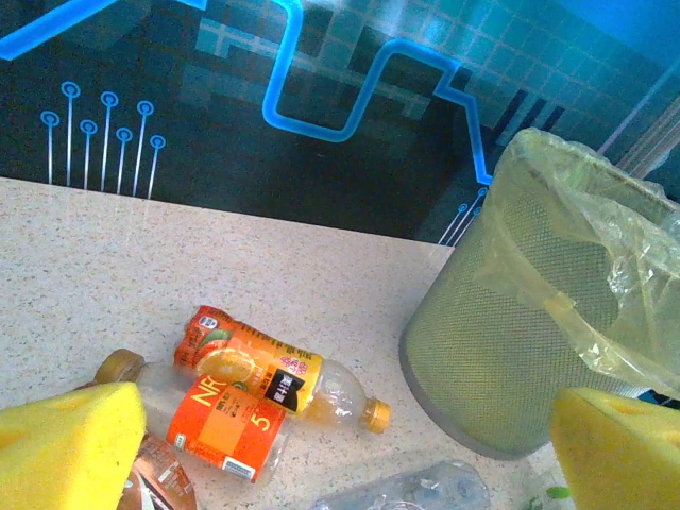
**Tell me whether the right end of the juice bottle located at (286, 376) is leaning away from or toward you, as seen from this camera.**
Away.

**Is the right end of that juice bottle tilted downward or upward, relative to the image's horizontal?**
Down.

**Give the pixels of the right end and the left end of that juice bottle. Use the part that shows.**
(388, 424) and (185, 328)

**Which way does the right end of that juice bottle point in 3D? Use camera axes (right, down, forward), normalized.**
[0.87, 0.46, 0.15]

